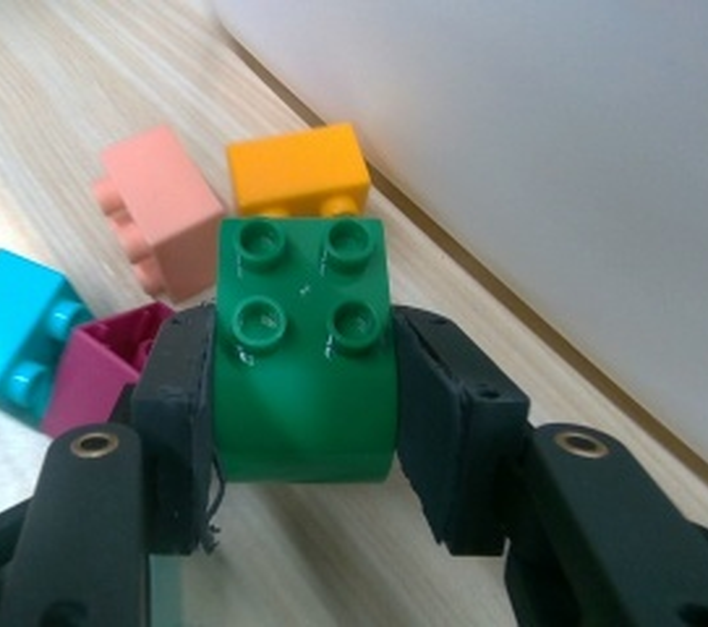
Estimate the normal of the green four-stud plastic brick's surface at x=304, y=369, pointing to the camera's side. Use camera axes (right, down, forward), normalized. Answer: (0.17, -0.24, -0.96)
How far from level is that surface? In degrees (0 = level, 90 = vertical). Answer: 11°
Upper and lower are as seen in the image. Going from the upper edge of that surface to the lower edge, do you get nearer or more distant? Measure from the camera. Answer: nearer
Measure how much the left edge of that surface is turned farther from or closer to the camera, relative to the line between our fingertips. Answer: 1° farther
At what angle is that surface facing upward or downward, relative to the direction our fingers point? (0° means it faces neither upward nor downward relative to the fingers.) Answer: 32° up
